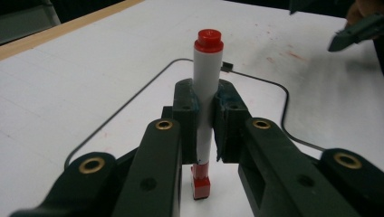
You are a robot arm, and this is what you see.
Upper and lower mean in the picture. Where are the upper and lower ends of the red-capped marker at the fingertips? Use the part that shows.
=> (210,29) and (199,199)
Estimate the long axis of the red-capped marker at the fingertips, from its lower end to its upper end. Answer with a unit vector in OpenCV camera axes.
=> (0.03, -0.88, -0.47)
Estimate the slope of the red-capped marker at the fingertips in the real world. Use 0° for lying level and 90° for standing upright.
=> 74°
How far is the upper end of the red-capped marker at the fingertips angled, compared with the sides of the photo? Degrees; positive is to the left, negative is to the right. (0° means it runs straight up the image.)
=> -4
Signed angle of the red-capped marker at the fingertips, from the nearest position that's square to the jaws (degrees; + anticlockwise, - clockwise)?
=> -2
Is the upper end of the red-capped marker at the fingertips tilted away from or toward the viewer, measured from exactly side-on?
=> toward
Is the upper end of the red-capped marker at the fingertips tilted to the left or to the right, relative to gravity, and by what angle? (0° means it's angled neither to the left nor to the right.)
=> 2° left
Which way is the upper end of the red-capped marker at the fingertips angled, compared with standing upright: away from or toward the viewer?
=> away
